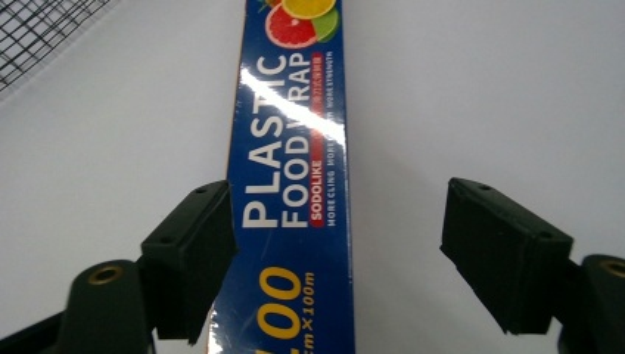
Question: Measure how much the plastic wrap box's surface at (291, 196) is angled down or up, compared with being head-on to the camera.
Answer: 19° up

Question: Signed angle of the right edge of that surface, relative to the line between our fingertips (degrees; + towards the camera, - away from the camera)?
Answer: 6

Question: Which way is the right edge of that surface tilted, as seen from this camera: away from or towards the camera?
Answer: towards the camera

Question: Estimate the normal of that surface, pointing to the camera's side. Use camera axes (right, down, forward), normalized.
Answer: (-0.10, -0.38, -0.92)

